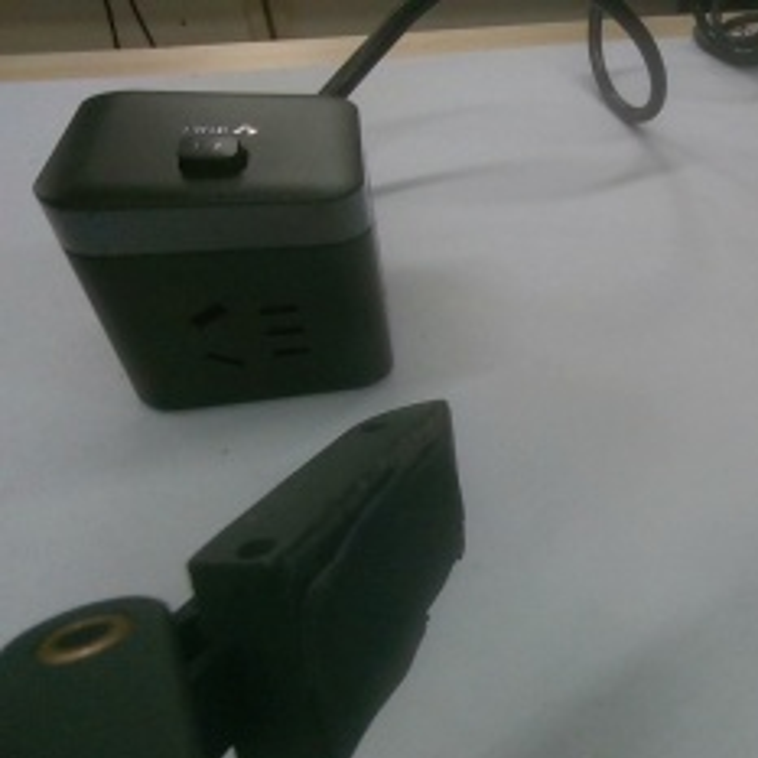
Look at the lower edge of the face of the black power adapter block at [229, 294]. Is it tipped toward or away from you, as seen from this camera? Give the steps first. Normal (right, down, forward): (0.06, 0.65, -0.76)
Result: away
